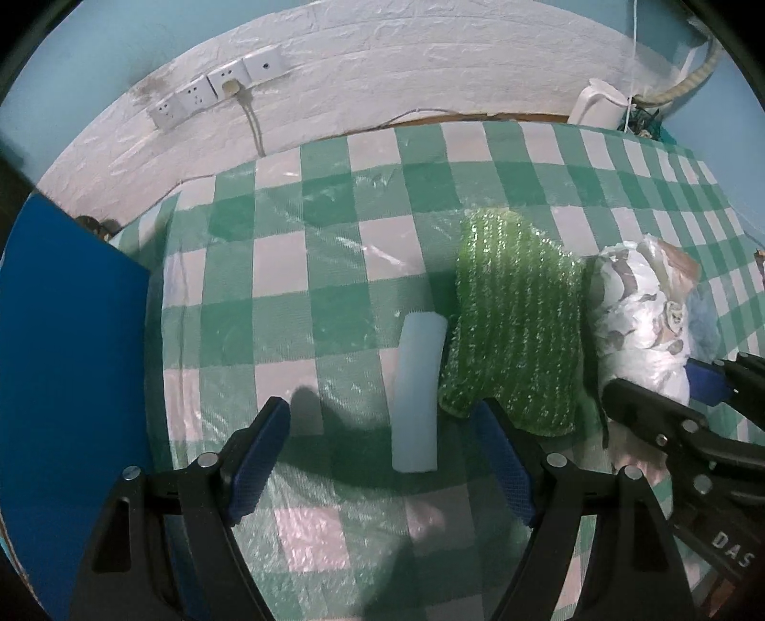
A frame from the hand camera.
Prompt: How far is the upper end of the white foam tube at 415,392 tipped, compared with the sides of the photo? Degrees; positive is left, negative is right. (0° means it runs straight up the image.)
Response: -4

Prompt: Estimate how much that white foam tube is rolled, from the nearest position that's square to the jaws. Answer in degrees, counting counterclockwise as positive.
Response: -4

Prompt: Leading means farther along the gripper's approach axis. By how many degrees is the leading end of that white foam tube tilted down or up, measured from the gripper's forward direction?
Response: up by 63 degrees

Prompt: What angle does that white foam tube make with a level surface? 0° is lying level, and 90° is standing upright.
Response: 6 degrees

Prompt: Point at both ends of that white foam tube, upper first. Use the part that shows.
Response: 420,311 and 409,473

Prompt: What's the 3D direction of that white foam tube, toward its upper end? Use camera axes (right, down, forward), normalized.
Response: (0.07, -0.97, 0.24)

